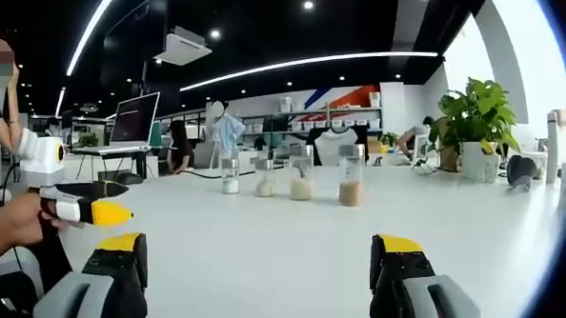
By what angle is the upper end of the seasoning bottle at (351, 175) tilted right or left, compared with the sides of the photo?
5° right.

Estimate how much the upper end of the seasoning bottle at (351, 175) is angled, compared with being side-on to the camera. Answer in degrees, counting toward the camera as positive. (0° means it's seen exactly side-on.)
7

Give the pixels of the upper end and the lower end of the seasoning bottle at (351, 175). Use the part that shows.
(353, 145) and (348, 206)

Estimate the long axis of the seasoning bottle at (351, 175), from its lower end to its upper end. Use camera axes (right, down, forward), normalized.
(0.04, -1.00, -0.06)

